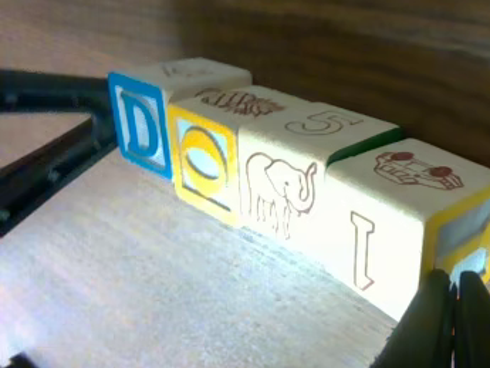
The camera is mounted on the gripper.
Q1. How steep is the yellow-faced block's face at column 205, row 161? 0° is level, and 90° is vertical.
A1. 2 degrees

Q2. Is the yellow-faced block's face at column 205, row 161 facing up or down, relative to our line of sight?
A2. down

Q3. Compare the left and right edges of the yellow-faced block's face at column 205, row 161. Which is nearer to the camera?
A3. the right edge

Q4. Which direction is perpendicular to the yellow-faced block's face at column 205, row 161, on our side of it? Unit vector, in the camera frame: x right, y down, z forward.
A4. (-0.78, 0.30, -0.55)

